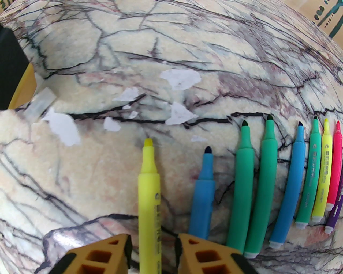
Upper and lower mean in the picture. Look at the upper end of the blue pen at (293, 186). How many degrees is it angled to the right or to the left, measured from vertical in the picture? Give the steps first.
Ends: upper (300, 121); lower (274, 248)
Result: 12 degrees right

